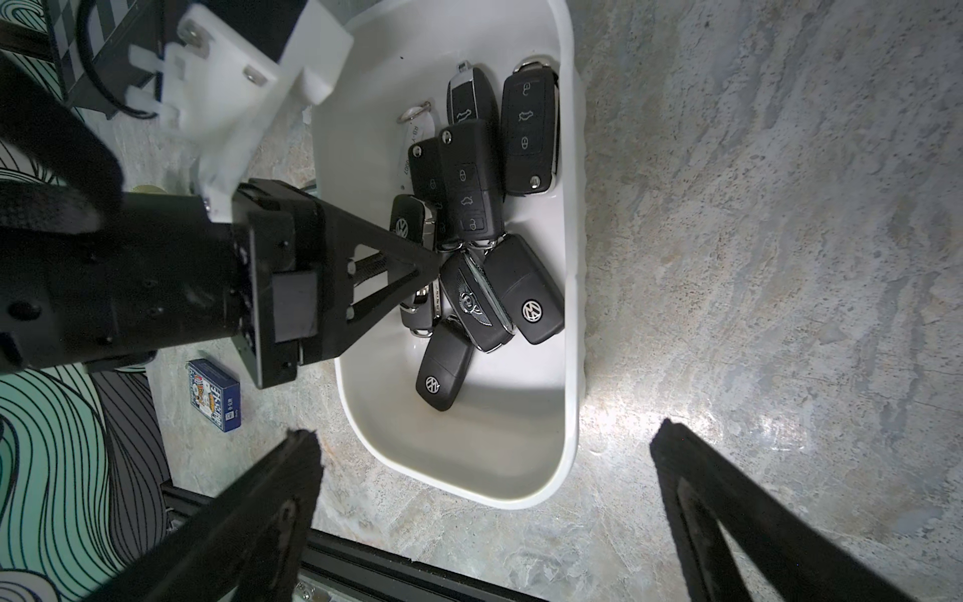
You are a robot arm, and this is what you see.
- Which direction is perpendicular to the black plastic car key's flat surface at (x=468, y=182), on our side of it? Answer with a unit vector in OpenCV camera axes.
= x=-0.47, y=0.21, z=-0.86
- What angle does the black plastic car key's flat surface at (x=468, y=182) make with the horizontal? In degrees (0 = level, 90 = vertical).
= 7°.
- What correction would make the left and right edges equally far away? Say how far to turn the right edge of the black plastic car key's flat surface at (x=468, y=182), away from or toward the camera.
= Turn it away from the camera by 30°.
